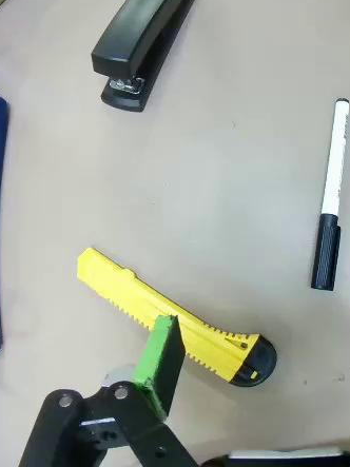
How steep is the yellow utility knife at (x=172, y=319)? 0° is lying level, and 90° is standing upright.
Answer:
3 degrees
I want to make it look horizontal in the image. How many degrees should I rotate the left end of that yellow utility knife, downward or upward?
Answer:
turn it 31 degrees downward
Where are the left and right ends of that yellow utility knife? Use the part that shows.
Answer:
(x=78, y=258) and (x=271, y=374)
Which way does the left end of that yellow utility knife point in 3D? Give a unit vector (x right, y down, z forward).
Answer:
[-0.84, -0.49, 0.20]
